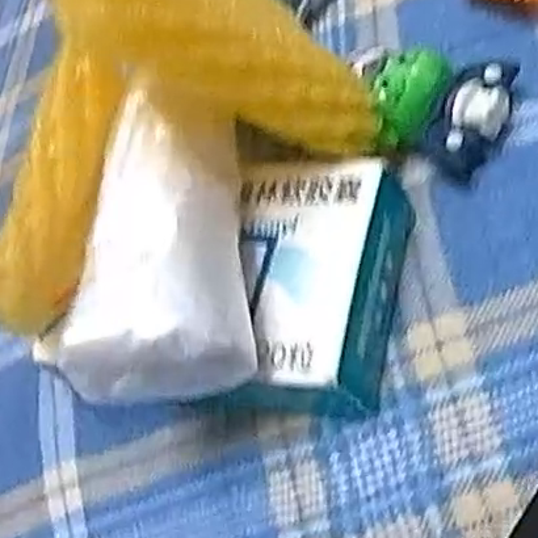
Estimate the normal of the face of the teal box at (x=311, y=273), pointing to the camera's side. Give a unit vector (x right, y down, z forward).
x=-0.43, y=-0.48, z=-0.76
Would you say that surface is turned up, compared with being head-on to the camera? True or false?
true
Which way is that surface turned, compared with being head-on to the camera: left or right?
left
